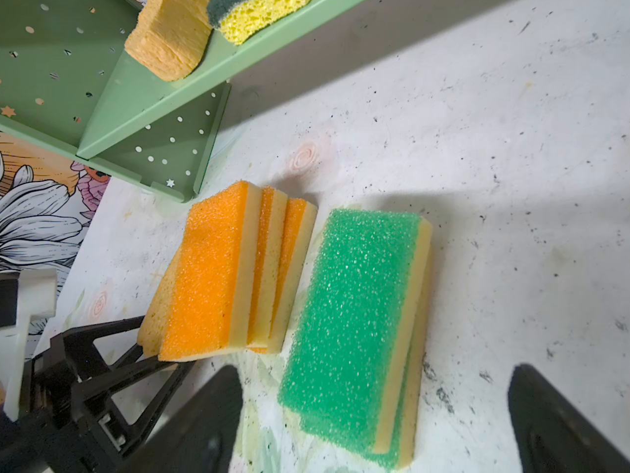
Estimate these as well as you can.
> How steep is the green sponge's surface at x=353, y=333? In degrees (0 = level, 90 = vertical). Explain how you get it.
Normal (right, down, forward): [-0.65, -0.31, -0.69]
Up: [-0.66, -0.30, -0.69]
Result: 1 deg
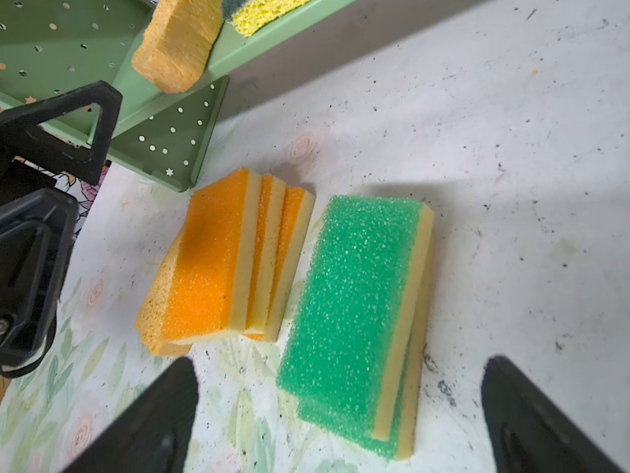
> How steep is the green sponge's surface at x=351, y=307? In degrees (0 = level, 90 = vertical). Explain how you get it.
Normal (right, down, forward): [-0.62, -0.33, -0.71]
Up: [-0.63, -0.32, -0.71]
Result: 1 deg
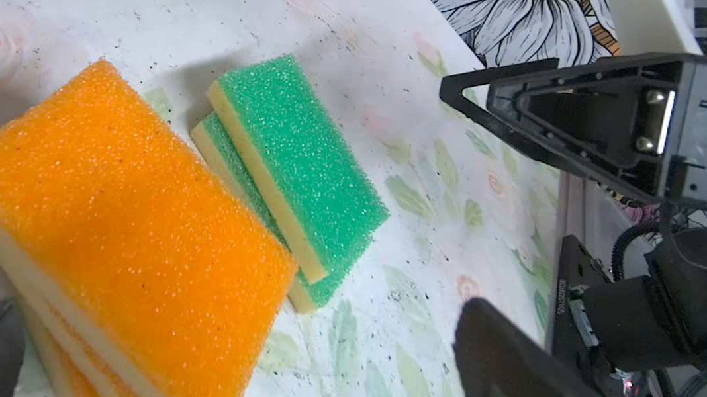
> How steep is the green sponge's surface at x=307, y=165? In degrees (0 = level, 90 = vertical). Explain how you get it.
Normal (right, down, forward): [0.68, -0.38, -0.62]
Up: [0.70, -0.37, -0.61]
Result: 1 deg
